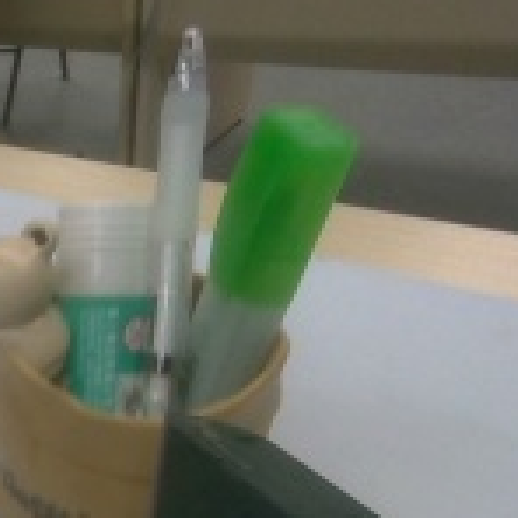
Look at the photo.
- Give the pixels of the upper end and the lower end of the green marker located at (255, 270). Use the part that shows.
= (311, 111) and (205, 412)
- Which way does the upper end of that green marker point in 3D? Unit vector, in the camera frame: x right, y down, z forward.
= (0.25, -0.90, -0.36)
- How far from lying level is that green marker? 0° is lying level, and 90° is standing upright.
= 79°
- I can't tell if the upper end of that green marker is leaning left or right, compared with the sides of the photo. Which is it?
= Right
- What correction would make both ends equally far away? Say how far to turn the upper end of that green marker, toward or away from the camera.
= Turn it 23° away from the camera
